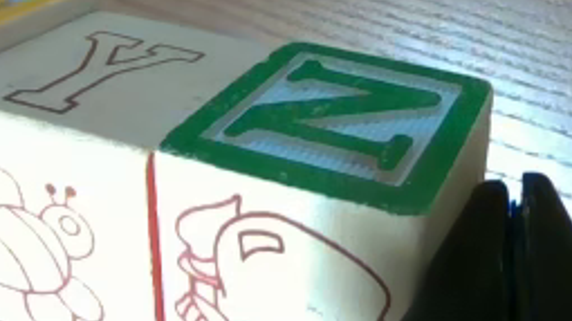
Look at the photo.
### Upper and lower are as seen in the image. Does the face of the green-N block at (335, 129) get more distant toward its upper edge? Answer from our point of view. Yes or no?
Yes

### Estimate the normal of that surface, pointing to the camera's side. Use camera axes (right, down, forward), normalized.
(-0.01, -0.83, -0.56)

